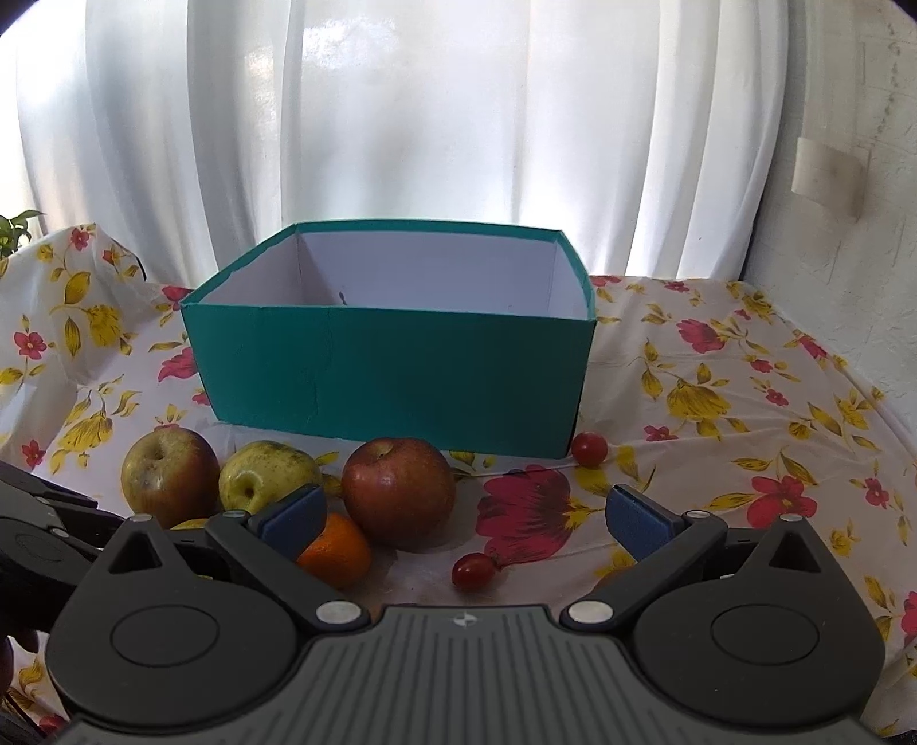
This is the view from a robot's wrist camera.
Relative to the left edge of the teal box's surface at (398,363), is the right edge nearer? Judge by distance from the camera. Yes.
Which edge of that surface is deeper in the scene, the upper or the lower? Lower.
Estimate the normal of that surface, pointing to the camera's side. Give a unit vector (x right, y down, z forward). (-0.10, 0.57, -0.81)
